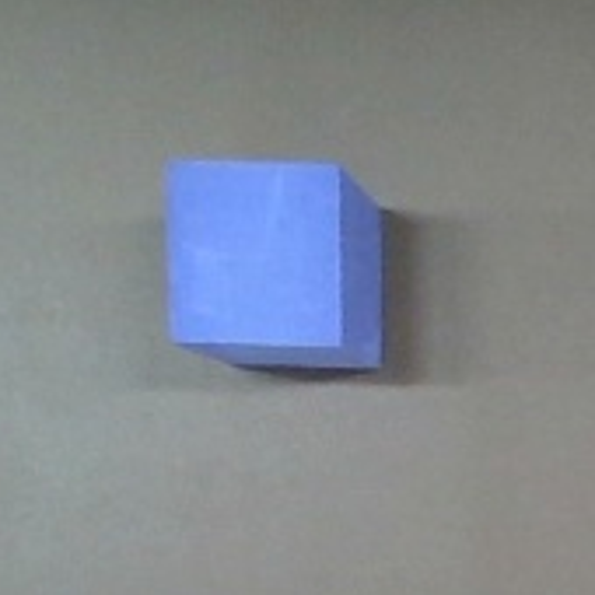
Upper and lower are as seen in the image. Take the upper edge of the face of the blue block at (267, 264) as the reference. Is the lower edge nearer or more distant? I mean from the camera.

nearer

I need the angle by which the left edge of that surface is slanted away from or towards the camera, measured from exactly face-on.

17° away

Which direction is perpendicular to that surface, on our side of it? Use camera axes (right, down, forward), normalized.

[-0.28, -0.13, -0.95]

